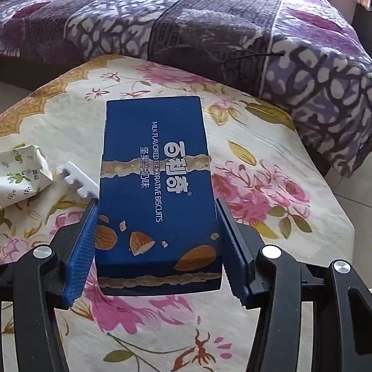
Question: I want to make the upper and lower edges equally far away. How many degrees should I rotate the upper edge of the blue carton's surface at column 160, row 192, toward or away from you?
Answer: Turn it 20 degrees toward me.

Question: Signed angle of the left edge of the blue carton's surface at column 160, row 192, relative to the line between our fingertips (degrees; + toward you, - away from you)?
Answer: -3

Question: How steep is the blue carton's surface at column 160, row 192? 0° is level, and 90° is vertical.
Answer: 13 degrees.

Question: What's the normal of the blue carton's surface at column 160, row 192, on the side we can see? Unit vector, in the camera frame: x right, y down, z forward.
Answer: [0.05, -0.37, -0.93]

